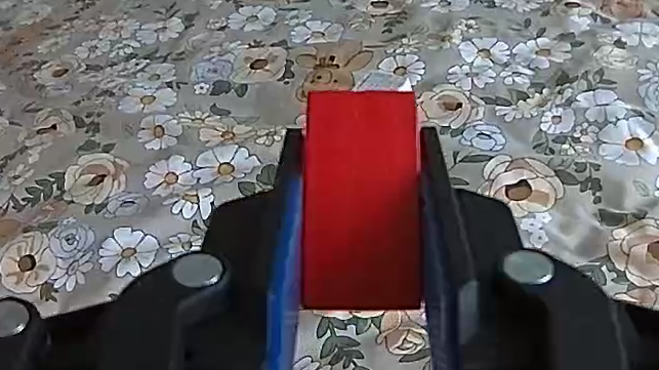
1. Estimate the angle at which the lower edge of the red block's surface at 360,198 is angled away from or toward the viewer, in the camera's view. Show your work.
Normal (right, down, forward): [-0.07, -0.08, -0.99]
Result: Toward by 3°
